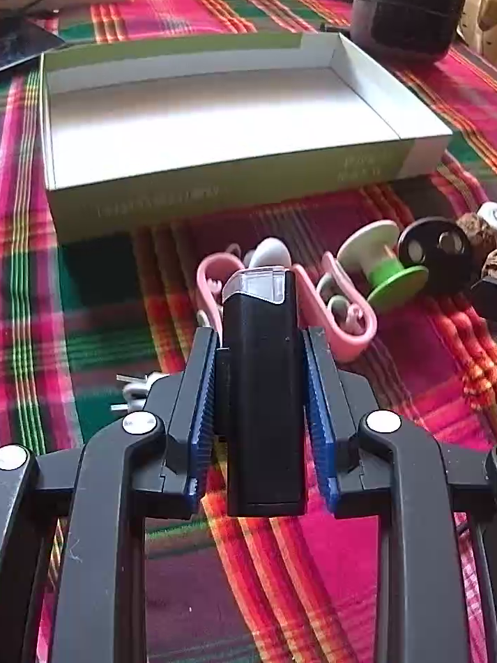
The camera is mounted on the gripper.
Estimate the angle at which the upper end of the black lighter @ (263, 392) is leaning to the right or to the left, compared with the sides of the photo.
left by 1 degree
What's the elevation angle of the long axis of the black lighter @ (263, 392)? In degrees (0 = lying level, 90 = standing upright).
13 degrees
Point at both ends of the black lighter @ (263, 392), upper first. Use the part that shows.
(261, 267) and (264, 516)
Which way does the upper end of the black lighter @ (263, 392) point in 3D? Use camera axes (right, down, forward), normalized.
[0.00, -0.96, 0.26]
